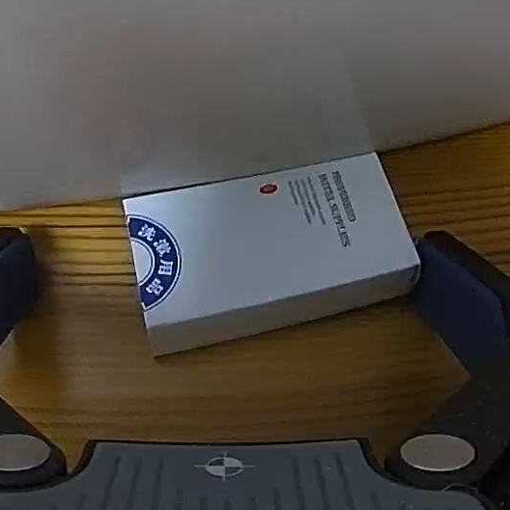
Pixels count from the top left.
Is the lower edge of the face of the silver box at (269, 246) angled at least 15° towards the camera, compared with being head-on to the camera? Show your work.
Normal (right, down, forward): [0.02, -0.45, -0.89]
Result: Yes.
